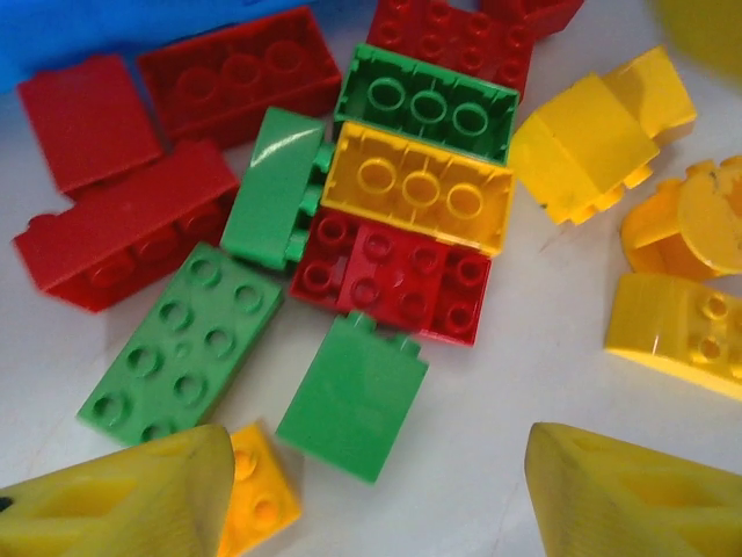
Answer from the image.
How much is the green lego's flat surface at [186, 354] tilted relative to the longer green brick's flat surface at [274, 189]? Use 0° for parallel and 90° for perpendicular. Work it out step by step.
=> Normal (right, down, forward): [0.12, -0.20, -0.97]
Other normal: [0.13, -0.19, -0.97]
Result: 1°
